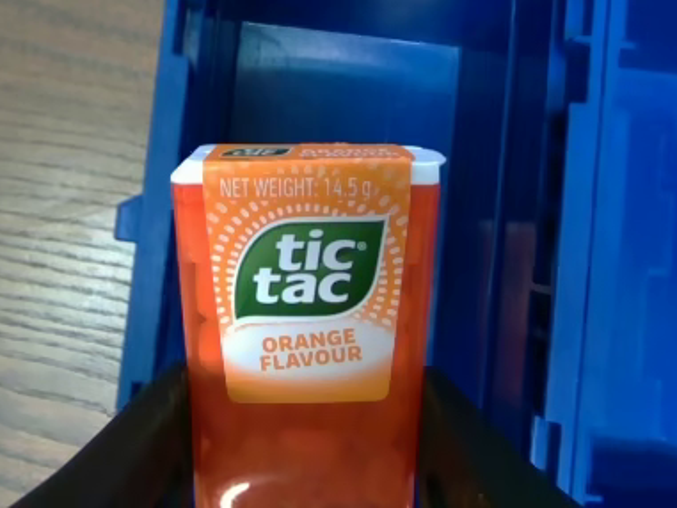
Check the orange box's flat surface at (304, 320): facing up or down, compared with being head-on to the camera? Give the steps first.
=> Normal (right, down, forward): [0.08, 0.28, -0.96]
Result: down
